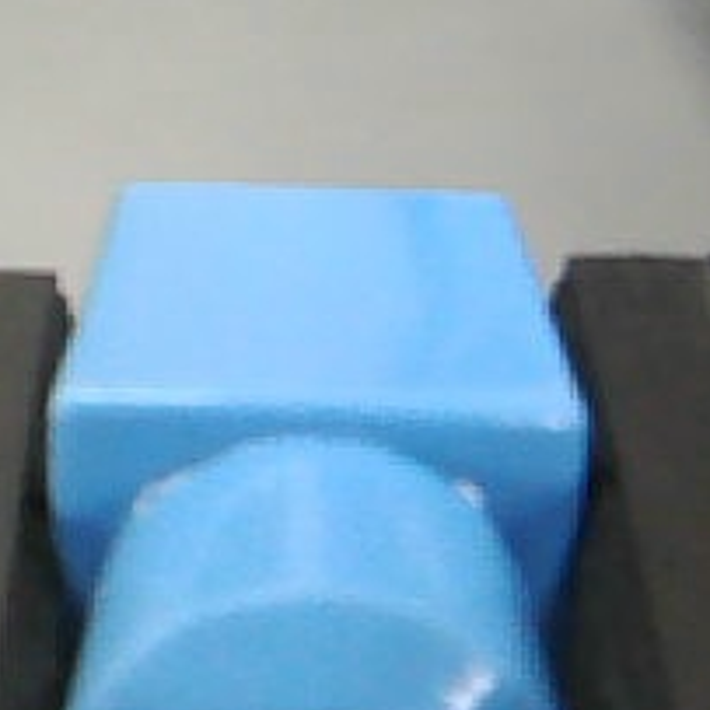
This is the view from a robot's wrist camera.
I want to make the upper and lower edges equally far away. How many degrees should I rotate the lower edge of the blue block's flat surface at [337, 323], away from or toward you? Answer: turn it 53° away from me
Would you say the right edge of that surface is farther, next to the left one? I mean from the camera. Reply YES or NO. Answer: YES
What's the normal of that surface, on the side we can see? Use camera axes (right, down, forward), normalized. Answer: (0.13, -0.78, -0.61)
